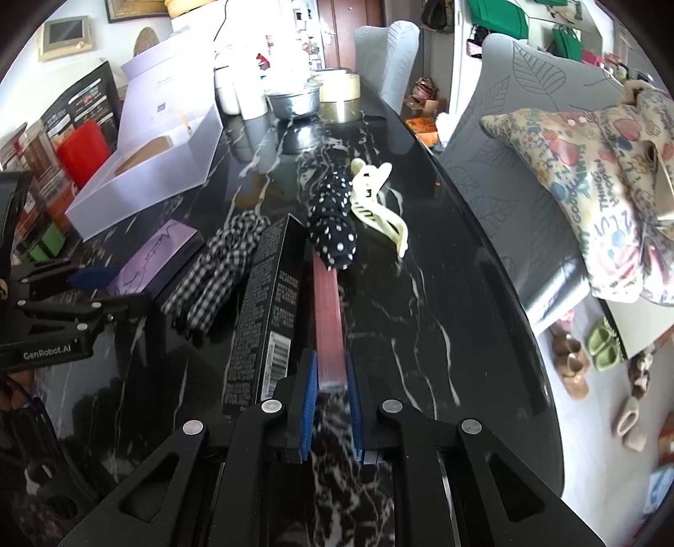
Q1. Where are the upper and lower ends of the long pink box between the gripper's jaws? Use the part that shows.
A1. (323, 251) and (333, 391)

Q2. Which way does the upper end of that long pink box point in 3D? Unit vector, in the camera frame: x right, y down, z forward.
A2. x=-0.08, y=-0.80, z=0.60

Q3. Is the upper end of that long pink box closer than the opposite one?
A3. Nope

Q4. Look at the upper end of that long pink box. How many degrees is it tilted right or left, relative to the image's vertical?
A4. Left by 4 deg

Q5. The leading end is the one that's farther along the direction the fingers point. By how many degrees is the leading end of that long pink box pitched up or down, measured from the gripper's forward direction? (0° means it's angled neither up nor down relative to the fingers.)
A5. Up by 41 deg

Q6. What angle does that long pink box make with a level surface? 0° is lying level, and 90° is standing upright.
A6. 2 deg

